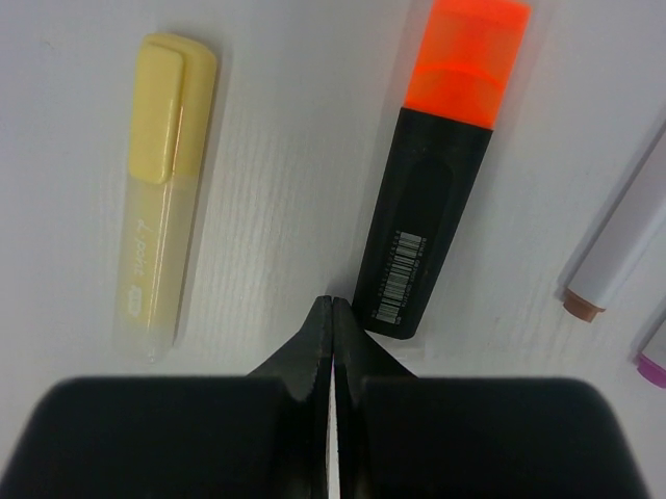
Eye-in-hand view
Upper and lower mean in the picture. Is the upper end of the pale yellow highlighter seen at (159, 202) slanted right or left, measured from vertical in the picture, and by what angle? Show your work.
Ends: upper (178, 36); lower (142, 361)
Result: Right by 6 deg.
